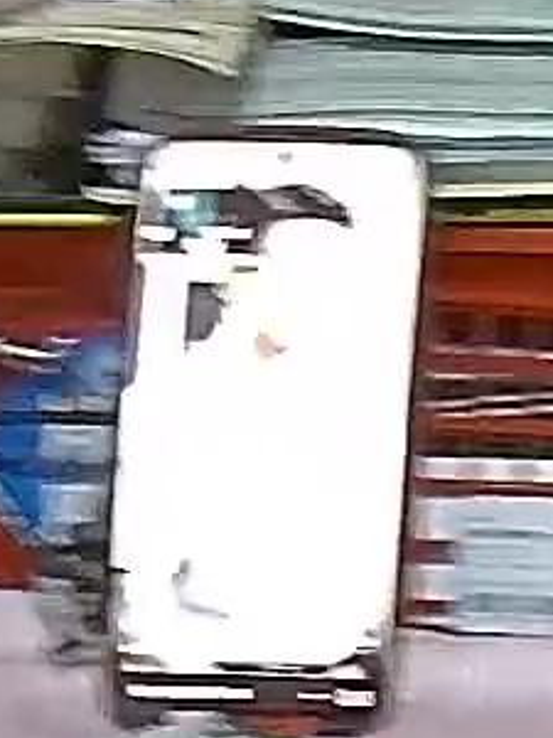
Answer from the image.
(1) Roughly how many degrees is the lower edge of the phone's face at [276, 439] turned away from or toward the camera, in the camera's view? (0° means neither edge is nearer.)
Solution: toward the camera by 3°
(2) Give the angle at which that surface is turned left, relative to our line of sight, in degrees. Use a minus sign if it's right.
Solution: 7
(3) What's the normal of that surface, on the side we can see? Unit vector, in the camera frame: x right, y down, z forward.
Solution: x=-0.13, y=-0.09, z=-0.99
